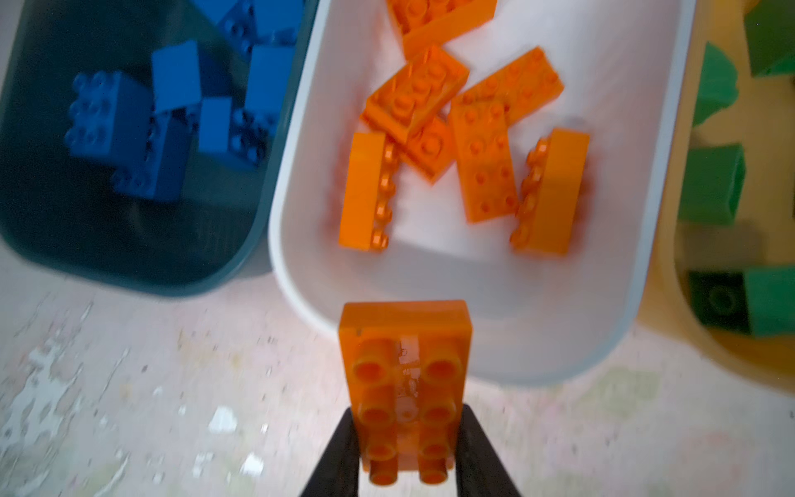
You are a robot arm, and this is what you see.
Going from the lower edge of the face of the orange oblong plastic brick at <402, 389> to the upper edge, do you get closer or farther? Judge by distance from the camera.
Closer.
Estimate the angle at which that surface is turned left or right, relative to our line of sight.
0 deg.
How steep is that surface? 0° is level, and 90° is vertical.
28 deg.
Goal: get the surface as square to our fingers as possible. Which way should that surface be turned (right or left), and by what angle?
0 deg.
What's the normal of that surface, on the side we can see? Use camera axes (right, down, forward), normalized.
[-0.01, 0.41, -0.91]
